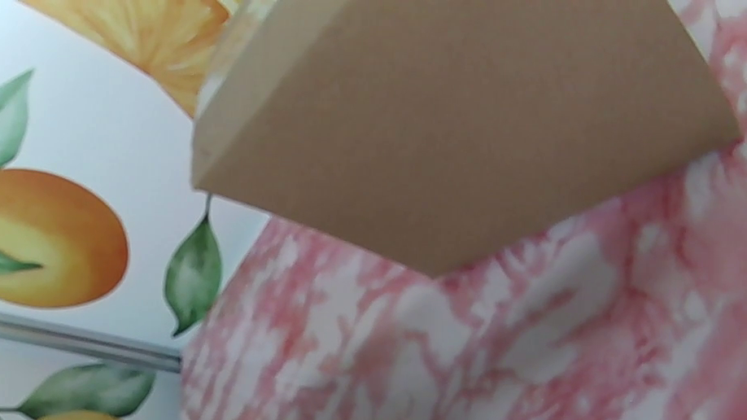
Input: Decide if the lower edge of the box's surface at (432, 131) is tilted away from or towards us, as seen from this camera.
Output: Away
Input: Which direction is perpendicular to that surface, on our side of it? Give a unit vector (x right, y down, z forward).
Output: x=-0.01, y=0.84, z=-0.54
